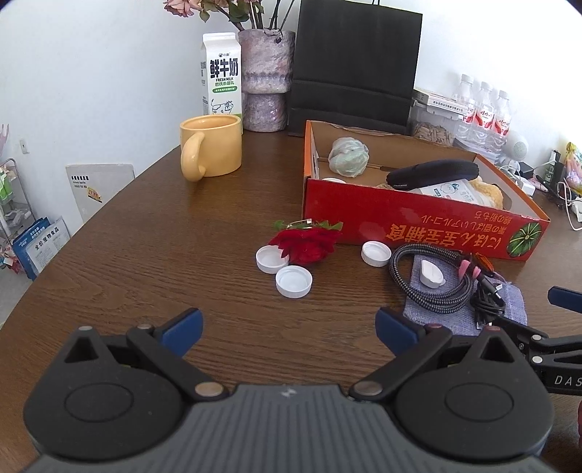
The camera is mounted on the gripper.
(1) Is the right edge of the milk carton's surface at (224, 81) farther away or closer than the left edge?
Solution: Farther away
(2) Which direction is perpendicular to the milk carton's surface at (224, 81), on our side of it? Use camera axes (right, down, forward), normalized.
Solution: [0.46, 0.55, -0.70]
